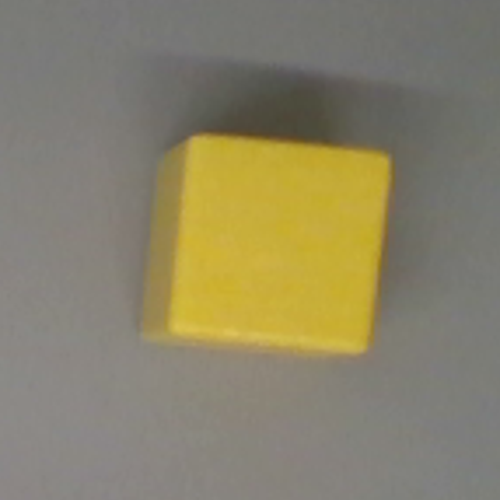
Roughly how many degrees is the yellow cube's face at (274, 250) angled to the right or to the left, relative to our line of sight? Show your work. Normal (right, down, forward): x=0.19, y=-0.05, z=-0.98
Result: To the right by 12°
